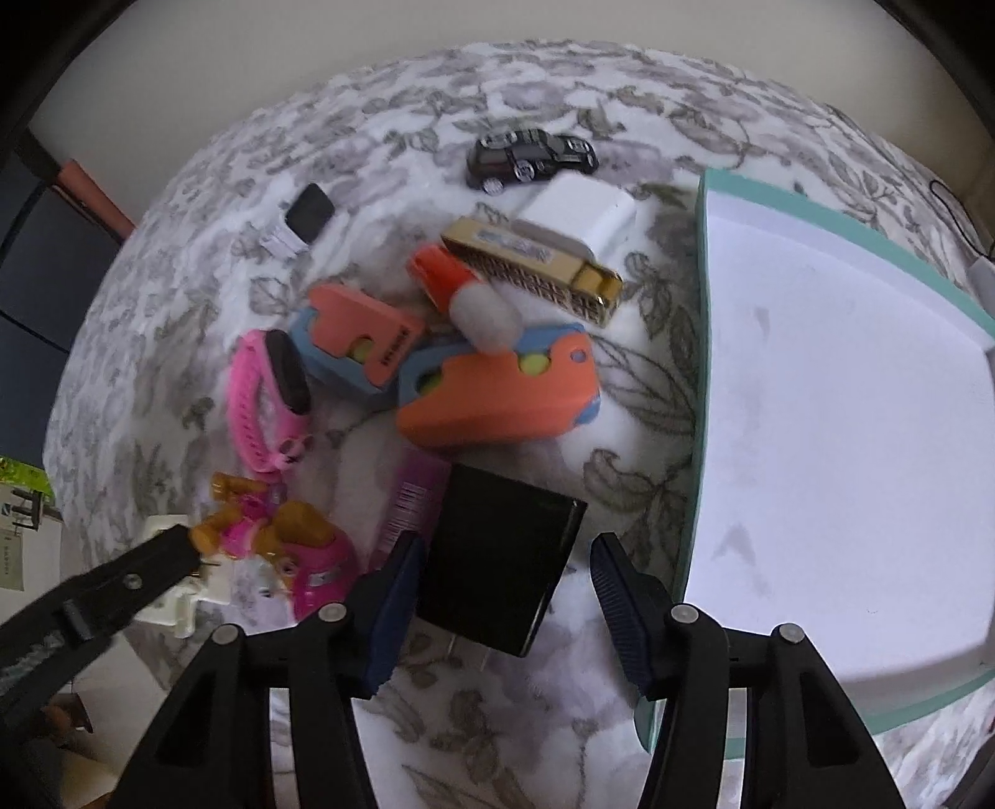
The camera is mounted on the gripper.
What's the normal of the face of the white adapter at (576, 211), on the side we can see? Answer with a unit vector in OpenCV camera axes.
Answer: x=-0.15, y=-0.35, z=-0.93
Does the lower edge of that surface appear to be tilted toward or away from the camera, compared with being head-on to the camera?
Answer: toward
